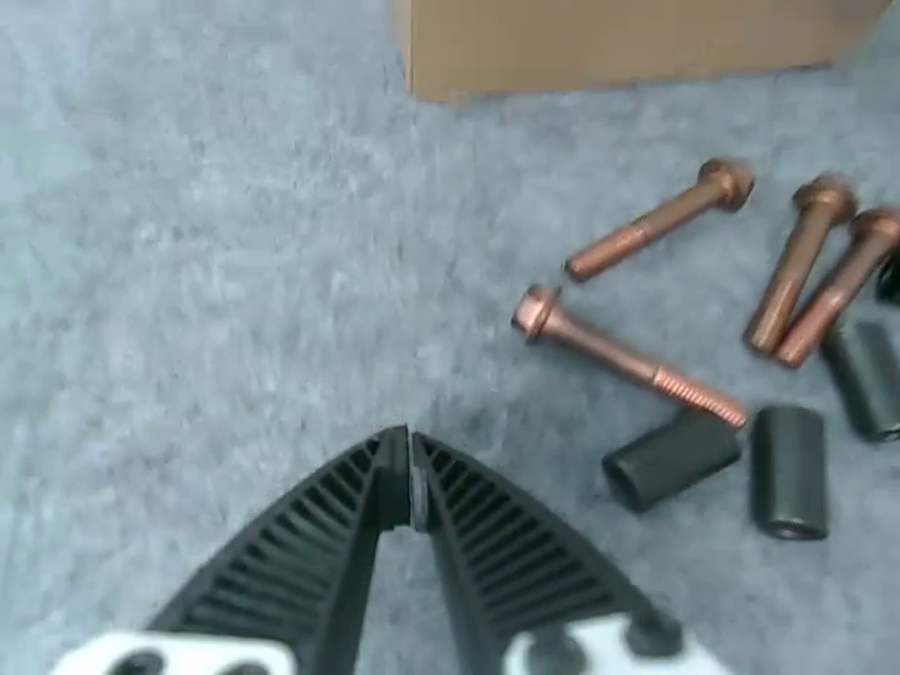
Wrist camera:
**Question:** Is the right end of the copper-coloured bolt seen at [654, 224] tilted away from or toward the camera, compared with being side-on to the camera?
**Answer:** away

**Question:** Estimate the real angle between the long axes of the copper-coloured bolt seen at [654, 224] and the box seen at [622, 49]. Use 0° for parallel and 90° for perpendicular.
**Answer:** 23 degrees

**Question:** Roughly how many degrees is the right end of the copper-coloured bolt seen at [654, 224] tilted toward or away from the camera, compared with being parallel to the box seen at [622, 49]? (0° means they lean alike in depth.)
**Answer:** away by 6 degrees

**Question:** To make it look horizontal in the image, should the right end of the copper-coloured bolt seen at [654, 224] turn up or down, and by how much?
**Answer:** turn it down by 30 degrees

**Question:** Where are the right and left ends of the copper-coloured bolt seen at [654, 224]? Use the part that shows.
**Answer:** [750, 169] and [567, 273]

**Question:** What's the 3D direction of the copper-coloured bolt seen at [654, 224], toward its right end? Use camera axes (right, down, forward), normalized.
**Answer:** [0.85, -0.48, 0.23]

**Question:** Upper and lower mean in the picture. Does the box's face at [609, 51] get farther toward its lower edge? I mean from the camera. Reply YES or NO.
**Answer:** YES

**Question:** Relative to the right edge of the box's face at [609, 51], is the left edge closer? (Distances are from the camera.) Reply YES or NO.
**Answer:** YES

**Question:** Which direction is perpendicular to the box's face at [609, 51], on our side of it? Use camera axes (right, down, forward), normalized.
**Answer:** [0.18, 0.89, -0.41]

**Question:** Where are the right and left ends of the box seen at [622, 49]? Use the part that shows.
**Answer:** [885, 39] and [398, 61]

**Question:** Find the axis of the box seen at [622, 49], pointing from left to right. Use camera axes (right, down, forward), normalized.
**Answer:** [0.98, -0.12, 0.16]

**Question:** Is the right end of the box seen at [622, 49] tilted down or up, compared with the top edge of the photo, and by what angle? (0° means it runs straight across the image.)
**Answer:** up by 3 degrees

